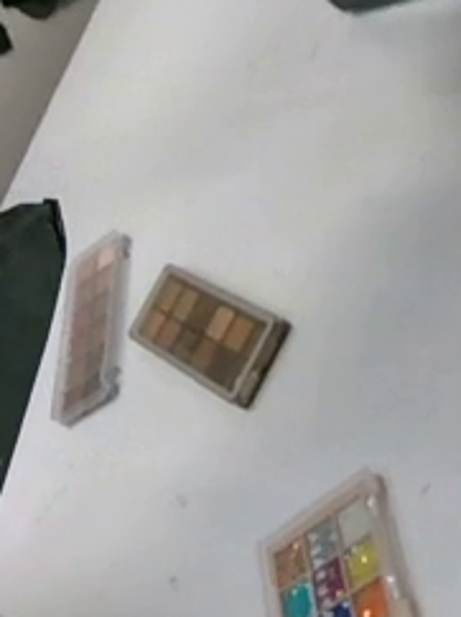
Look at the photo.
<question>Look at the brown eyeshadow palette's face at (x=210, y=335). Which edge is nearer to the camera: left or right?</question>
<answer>the right edge</answer>
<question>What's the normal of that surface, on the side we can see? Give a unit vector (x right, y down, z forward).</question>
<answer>(-0.72, -0.38, -0.58)</answer>
